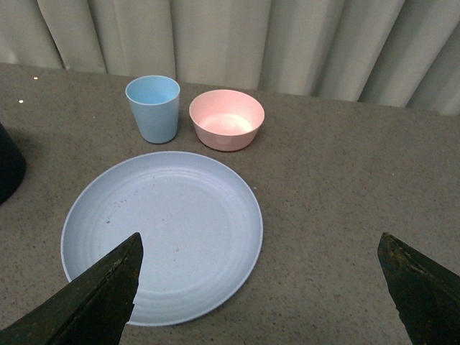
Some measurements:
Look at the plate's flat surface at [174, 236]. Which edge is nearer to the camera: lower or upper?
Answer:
Lower.
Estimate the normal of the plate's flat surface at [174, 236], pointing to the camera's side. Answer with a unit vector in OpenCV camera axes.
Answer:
x=0.08, y=-0.66, z=-0.75
